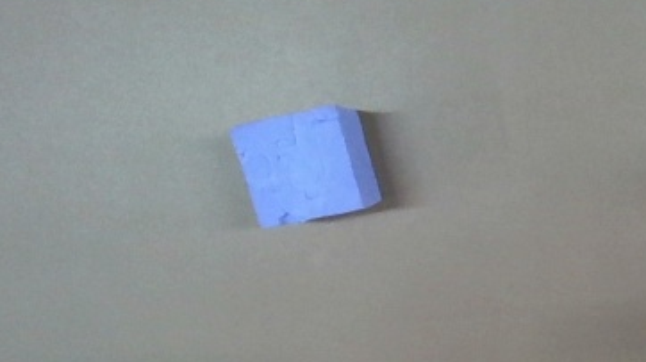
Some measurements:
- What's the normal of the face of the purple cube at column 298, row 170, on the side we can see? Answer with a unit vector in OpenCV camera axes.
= [-0.26, 0.06, -0.96]
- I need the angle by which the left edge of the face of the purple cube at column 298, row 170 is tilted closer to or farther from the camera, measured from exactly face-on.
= farther by 17°
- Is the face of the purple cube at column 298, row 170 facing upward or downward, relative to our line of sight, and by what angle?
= down by 3°
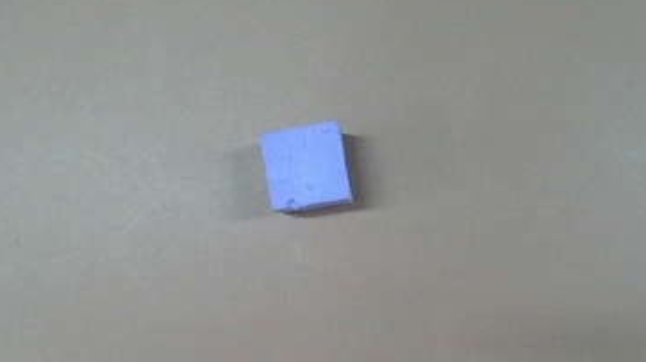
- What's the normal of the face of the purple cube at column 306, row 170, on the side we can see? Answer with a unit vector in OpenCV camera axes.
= [-0.09, -0.09, -0.99]
